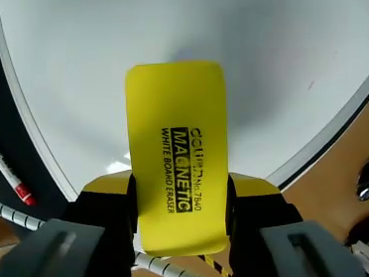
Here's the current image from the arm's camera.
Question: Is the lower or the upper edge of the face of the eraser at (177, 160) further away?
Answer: Lower.

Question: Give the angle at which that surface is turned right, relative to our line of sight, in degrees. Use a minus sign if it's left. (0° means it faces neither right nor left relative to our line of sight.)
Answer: 1

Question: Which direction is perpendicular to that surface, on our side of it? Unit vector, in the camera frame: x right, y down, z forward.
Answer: (0.04, 0.12, -0.99)

